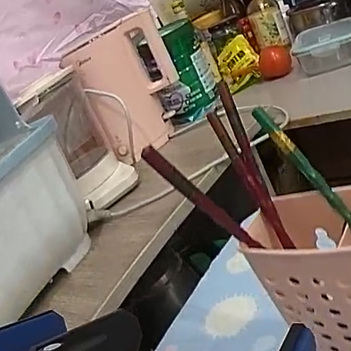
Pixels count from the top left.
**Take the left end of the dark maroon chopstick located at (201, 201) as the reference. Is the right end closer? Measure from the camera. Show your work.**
Ends: right (261, 251); left (143, 149)
Axis, left to right (right, down, forward): [0.69, 0.59, 0.43]
Result: Nope.

